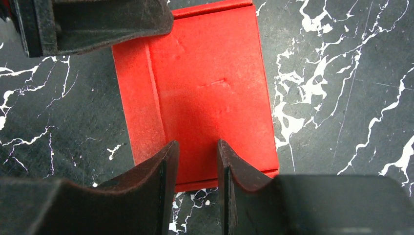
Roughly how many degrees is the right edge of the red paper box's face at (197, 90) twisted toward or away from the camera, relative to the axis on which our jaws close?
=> 2° toward.
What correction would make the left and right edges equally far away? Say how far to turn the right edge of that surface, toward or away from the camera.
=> Turn it 4° away from the camera.
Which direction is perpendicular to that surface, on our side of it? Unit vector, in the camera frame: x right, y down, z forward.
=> (-0.03, 0.06, -1.00)
